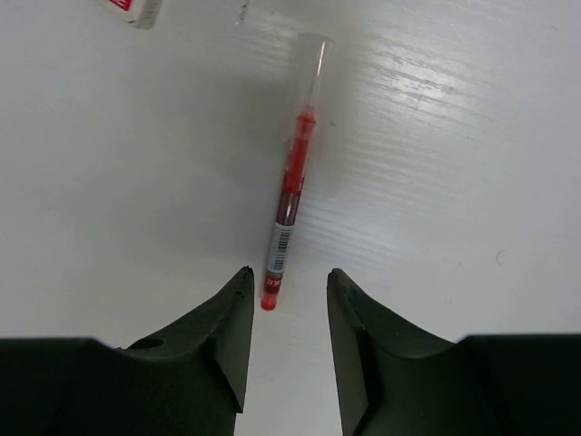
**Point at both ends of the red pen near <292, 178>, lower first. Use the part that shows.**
<267, 310> and <320, 35>

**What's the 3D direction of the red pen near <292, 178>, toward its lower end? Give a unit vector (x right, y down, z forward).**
(-0.18, 0.89, 0.41)

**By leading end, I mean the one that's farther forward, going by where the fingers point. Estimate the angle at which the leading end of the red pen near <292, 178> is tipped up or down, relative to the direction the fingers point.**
Up by 66°.

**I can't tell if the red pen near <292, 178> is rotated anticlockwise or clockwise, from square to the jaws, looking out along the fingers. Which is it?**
Clockwise.

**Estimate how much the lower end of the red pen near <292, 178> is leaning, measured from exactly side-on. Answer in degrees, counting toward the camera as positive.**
-21

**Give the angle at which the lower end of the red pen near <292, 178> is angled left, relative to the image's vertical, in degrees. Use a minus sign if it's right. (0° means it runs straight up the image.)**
11

